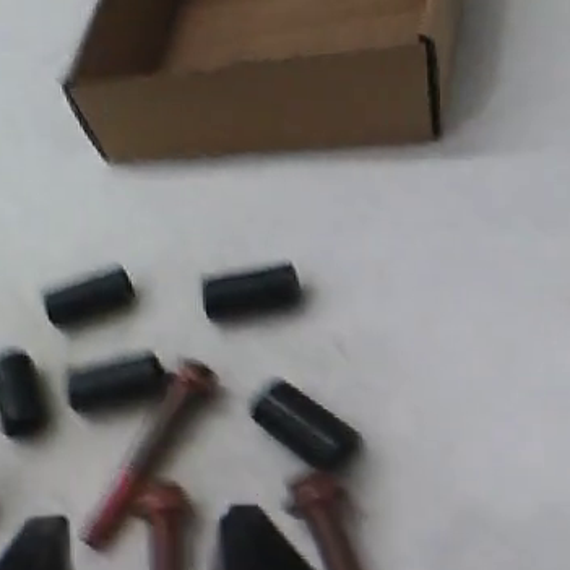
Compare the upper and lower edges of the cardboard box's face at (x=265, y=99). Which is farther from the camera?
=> the lower edge
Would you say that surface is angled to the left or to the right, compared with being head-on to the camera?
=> to the left
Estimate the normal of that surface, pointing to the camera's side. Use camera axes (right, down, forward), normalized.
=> (-0.18, 0.78, -0.59)
